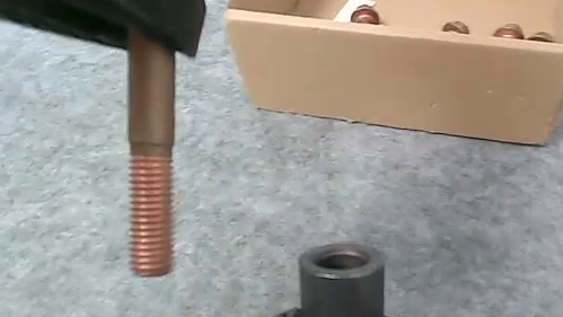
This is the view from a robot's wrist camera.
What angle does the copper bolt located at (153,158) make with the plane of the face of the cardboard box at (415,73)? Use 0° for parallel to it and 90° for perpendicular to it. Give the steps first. Ends: upper (153,34); lower (152,275)
Axis, lower to upper (right, down, forward): (0.05, -1.00, 0.03)
Other normal: (-0.34, 0.75, -0.57)
Result: 51 degrees
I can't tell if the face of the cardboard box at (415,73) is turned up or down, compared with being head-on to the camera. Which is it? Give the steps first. Normal (right, down, forward): (-0.34, 0.75, -0.57)
Result: down
